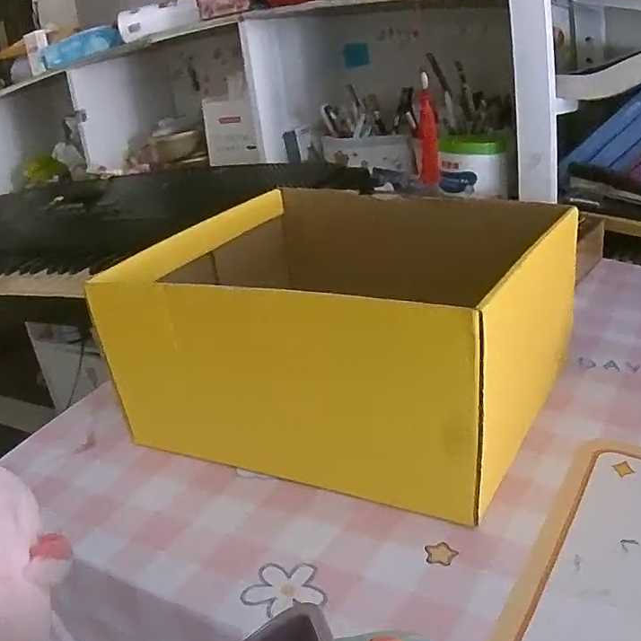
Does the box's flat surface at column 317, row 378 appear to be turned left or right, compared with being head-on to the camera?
Left
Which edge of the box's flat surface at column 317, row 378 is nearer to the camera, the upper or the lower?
Upper
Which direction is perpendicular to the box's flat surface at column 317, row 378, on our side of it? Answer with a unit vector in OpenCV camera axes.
x=-0.49, y=0.40, z=-0.77
